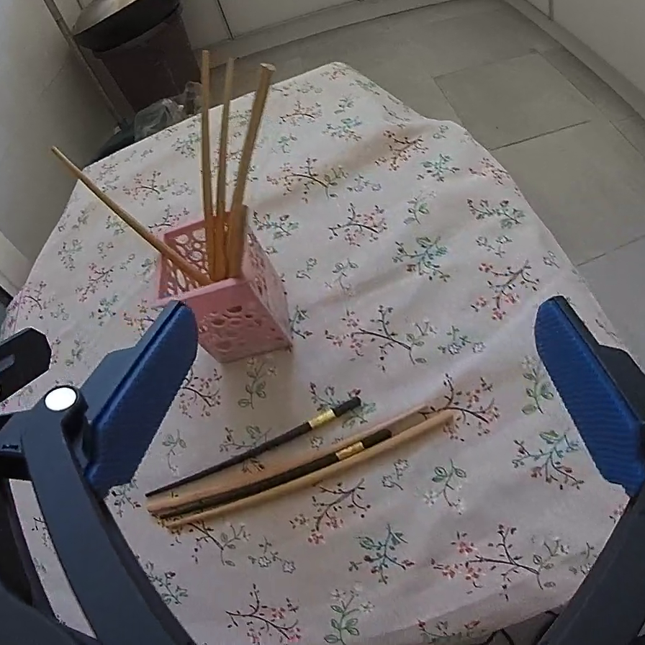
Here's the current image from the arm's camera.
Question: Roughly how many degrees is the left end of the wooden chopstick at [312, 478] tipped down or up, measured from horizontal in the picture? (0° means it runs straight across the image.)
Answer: down by 22°

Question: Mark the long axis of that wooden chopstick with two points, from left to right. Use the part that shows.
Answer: [163, 526] and [454, 410]

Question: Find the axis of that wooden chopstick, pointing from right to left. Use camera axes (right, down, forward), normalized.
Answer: x=-0.90, y=0.44, z=0.05

